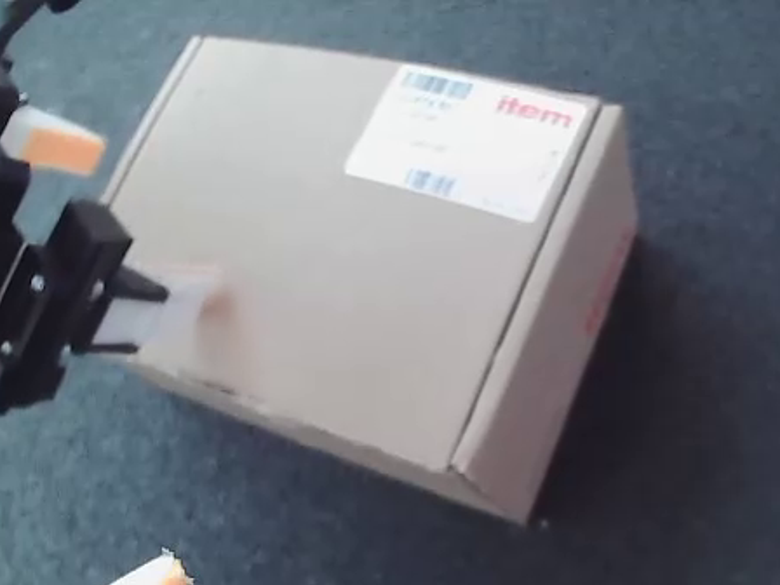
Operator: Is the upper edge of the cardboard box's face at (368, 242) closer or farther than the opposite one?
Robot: farther
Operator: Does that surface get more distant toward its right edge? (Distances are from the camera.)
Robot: no
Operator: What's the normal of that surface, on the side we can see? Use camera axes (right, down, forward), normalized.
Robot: x=-0.32, y=-0.38, z=-0.87
